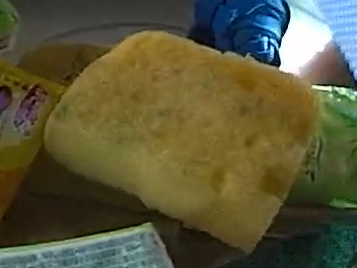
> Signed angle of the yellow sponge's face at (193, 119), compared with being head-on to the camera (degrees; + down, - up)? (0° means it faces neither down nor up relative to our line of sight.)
-34
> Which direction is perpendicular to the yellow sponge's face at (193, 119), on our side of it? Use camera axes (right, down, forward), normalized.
[0.10, -0.54, -0.84]
